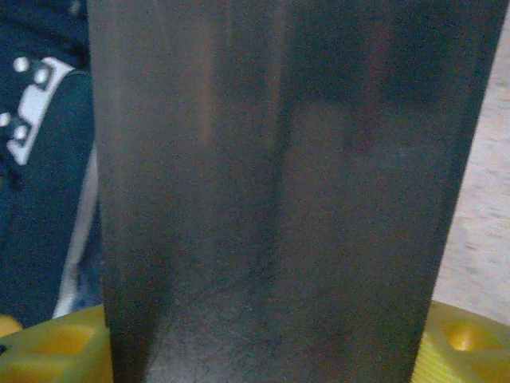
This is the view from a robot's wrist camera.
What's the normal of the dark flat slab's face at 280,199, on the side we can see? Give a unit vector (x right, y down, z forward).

[-0.02, 0.25, -0.97]

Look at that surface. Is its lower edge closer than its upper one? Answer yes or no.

No

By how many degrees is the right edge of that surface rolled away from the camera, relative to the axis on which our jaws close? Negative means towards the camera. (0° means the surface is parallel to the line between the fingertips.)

-1

